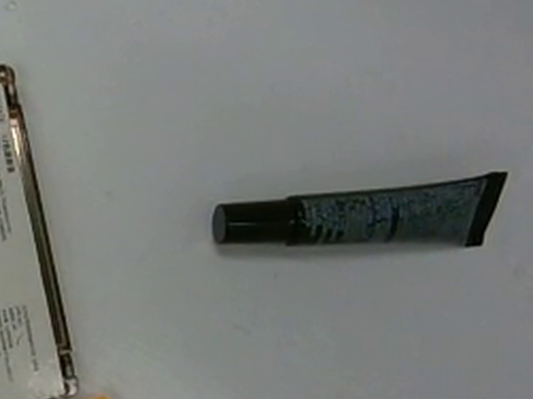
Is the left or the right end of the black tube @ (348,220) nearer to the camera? Left
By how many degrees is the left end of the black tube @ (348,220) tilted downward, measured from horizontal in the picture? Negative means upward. 4
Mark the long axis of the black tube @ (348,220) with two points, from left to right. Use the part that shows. (213,228) and (506,210)
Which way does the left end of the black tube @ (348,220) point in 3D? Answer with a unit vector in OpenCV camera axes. x=-0.92, y=0.03, z=-0.38
